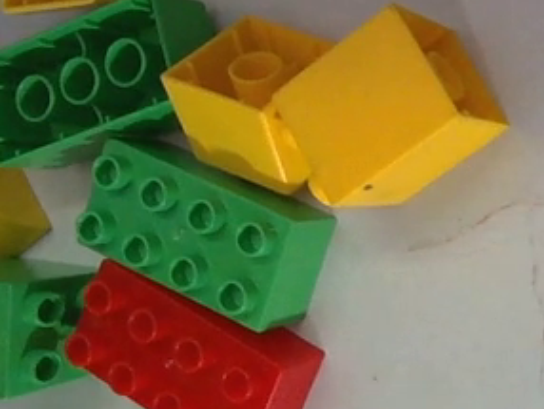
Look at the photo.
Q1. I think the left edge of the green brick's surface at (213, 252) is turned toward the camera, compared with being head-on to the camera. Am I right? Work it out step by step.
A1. Normal (right, down, forward): x=-0.60, y=0.02, z=-0.80
Result: No.

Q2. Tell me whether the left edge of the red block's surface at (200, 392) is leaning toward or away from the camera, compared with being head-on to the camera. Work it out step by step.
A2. Normal (right, down, forward): x=-0.58, y=0.01, z=-0.81
Result: Away from the camera.

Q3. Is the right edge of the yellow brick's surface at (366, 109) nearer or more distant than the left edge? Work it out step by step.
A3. Normal (right, down, forward): x=-0.60, y=0.02, z=-0.80
Result: Nearer.

